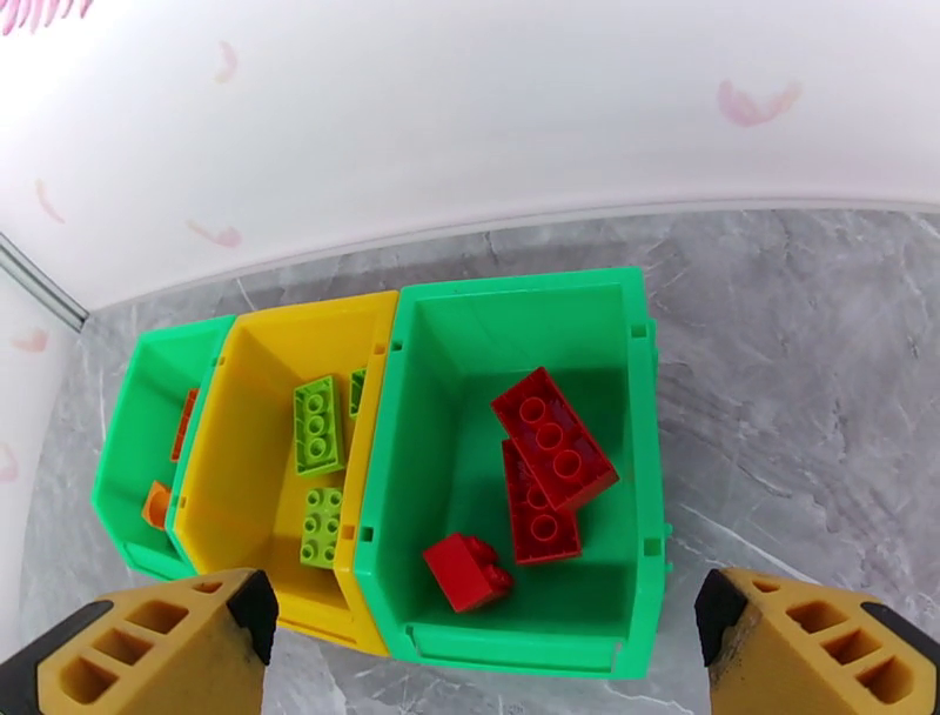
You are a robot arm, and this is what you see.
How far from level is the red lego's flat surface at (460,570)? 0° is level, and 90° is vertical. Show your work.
Normal (right, down, forward): (-0.27, -0.50, -0.82)
Up: (-0.30, -0.48, -0.83)
Result: 2 degrees

